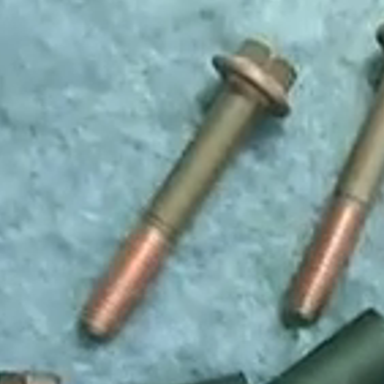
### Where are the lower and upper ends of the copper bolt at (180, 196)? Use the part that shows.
(89, 335) and (275, 51)

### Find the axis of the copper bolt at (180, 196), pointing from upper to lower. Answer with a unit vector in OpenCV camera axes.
[-0.56, 0.82, -0.12]

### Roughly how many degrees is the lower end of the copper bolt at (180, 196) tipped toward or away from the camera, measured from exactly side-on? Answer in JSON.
{"direction": "toward", "degrees": 7}

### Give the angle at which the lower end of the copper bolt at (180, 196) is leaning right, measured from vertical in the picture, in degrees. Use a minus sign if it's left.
-33

